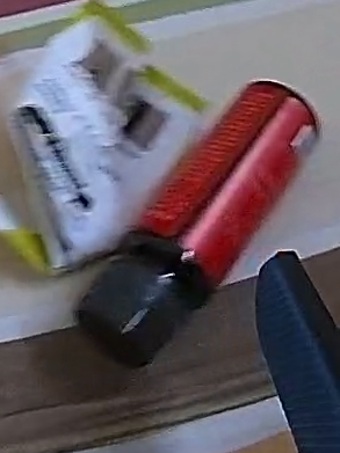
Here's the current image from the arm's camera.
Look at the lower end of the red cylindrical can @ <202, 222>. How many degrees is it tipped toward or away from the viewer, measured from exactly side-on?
27° toward
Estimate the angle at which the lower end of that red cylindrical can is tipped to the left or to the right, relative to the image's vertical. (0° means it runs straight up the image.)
35° left
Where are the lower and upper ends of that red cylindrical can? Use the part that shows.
<107, 351> and <292, 90>
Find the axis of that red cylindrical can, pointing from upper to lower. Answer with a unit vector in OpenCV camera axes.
(-0.54, 0.74, -0.41)
